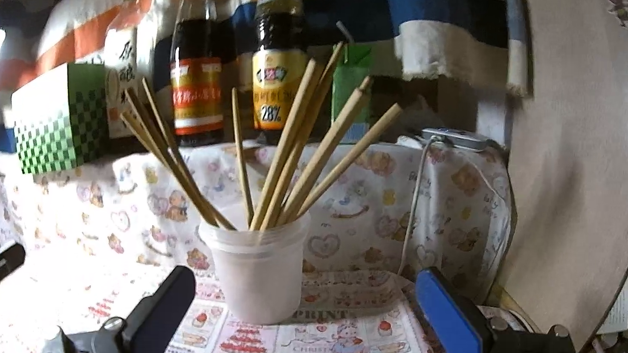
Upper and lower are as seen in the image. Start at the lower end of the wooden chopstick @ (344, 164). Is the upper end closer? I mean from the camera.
yes
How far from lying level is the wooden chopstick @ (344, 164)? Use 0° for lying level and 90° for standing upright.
49 deg
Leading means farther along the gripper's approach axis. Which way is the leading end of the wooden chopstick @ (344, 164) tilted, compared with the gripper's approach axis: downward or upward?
down
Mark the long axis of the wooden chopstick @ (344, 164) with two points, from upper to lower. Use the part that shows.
(399, 105) and (288, 223)
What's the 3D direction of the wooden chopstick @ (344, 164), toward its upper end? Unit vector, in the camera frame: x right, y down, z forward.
x=0.59, y=-0.66, z=-0.47
